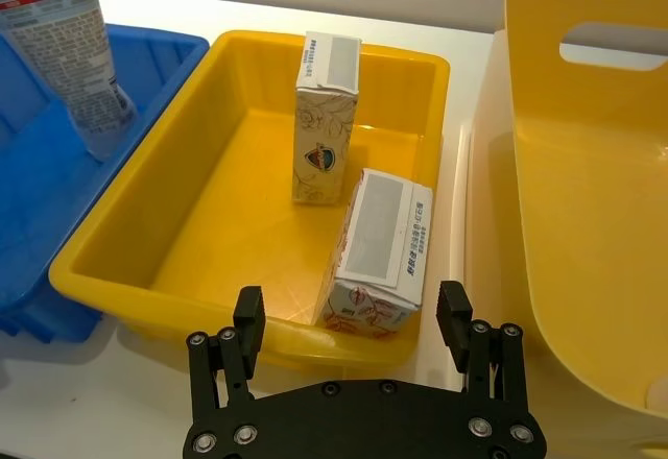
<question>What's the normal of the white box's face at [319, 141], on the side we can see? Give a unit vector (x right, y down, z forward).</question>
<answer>x=-0.15, y=0.76, z=-0.63</answer>
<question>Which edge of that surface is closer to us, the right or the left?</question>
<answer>The right edge.</answer>
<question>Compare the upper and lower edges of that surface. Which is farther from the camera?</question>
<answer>The lower edge.</answer>
